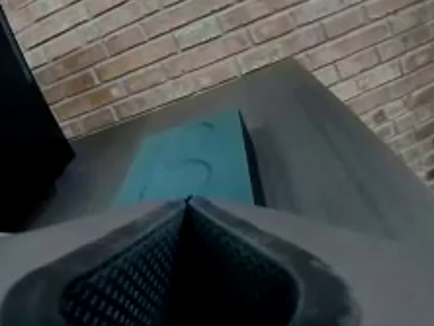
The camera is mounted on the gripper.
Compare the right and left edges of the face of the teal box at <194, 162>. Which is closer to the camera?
right
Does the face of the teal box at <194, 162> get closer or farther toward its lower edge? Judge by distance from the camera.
closer
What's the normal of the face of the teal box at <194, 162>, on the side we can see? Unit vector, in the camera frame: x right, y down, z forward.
[-0.38, -0.77, -0.51]
